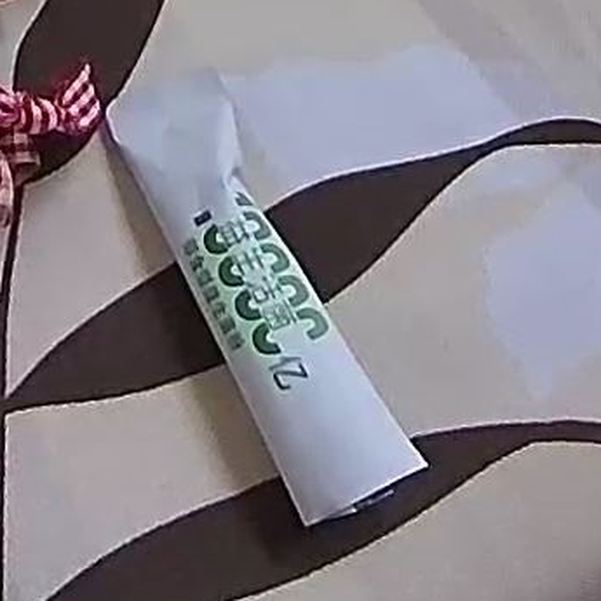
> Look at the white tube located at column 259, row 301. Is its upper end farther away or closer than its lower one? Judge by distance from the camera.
Farther away.
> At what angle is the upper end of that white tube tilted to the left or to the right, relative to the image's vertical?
29° left.
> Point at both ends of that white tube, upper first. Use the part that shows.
column 149, row 91 and column 377, row 503
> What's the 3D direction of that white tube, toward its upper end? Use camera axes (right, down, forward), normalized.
(-0.44, -0.82, 0.36)
